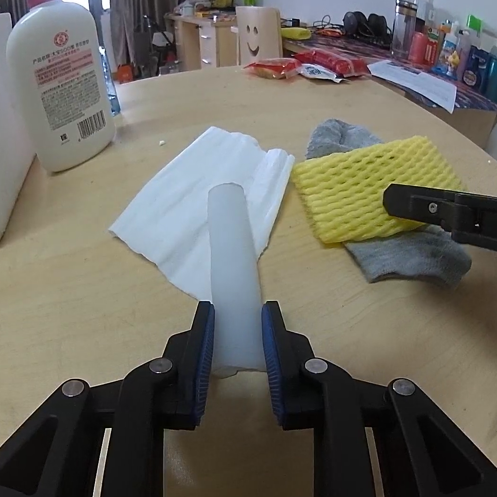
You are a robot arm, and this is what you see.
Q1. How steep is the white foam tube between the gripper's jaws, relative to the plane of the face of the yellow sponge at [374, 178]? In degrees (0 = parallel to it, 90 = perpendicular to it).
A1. 12°

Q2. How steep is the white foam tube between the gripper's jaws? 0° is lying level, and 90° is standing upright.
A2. 5°

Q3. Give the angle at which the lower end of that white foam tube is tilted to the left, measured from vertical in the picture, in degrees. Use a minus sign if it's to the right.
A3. -3

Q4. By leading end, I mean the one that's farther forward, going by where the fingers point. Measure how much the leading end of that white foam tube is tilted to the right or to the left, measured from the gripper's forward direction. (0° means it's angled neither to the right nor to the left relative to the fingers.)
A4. 4° to the left

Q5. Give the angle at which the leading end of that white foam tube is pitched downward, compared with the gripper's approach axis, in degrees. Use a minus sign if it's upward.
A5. -37

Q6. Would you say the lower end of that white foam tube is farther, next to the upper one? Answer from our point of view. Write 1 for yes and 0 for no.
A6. 0

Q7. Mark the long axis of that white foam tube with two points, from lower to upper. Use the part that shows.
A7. [239, 376] and [229, 183]

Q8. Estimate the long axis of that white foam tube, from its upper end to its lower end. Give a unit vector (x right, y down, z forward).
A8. x=0.08, y=0.81, z=-0.58

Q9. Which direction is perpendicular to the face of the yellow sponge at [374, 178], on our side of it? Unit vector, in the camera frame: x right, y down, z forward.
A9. x=-0.11, y=-0.38, z=-0.92

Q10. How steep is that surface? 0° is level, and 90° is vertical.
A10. 20°

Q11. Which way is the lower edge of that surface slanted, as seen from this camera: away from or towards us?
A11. Towards us

